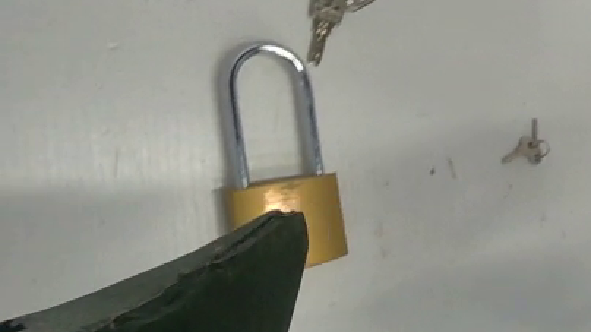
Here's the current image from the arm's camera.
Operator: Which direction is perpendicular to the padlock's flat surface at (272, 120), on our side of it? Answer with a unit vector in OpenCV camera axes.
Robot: x=0.44, y=-0.01, z=-0.90
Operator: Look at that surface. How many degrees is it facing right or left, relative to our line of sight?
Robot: 24° right
